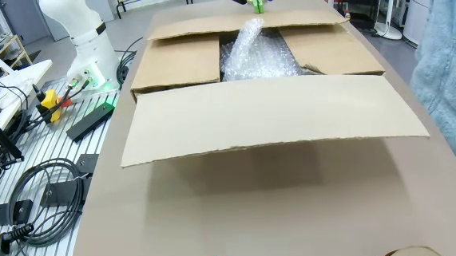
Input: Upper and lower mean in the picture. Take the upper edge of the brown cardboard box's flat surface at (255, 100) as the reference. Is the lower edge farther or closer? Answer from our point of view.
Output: Closer
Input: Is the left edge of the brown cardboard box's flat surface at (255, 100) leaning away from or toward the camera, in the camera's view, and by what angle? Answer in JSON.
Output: {"direction": "away", "degrees": 3}
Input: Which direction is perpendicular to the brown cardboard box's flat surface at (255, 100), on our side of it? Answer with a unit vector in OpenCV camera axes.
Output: x=-0.10, y=-0.75, z=-0.66
